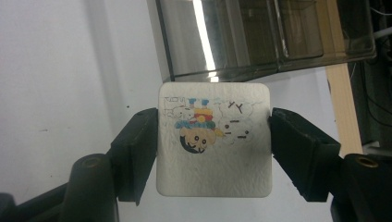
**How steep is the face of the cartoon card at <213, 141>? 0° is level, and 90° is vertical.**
23 degrees

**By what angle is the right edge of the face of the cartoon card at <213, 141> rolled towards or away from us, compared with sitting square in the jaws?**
1 degree towards

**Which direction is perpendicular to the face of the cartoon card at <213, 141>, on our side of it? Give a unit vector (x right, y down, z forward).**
[-0.01, -0.09, -1.00]

